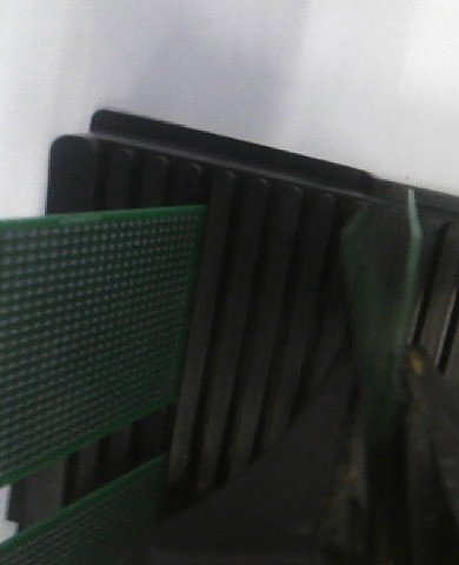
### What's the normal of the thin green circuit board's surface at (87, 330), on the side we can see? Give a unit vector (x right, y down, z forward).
[0.77, 0.28, -0.57]

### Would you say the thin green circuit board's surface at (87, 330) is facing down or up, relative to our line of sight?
Down

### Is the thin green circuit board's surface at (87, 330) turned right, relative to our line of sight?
Yes

